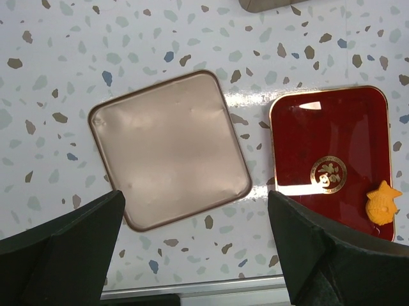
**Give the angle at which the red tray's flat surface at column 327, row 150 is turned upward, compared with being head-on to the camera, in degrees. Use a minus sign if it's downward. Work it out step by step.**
Normal (right, down, forward): [0.03, 0.06, -1.00]
Result: -4

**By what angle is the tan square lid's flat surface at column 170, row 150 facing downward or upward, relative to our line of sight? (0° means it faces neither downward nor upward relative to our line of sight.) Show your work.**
Normal (right, down, forward): [0.03, 0.06, -1.00]
Result: Down by 3 degrees.

